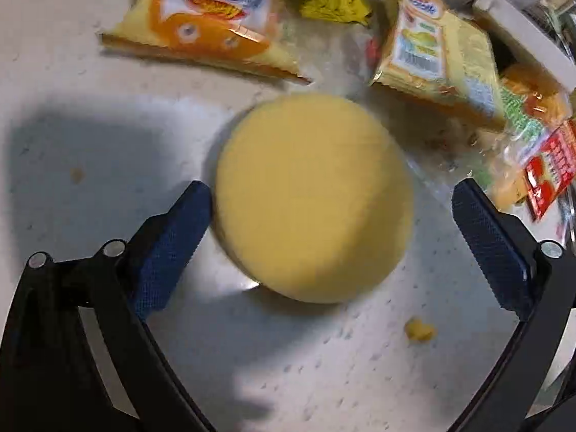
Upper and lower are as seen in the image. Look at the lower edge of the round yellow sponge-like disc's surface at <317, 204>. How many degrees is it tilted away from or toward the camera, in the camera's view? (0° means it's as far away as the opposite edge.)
6° toward.
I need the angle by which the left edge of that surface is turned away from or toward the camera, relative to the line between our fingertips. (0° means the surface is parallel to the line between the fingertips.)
21° toward.
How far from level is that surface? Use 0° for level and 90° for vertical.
5°.
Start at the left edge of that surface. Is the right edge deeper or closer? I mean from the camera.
Deeper.
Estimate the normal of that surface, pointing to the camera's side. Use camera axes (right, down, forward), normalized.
(0.24, -0.06, -0.97)
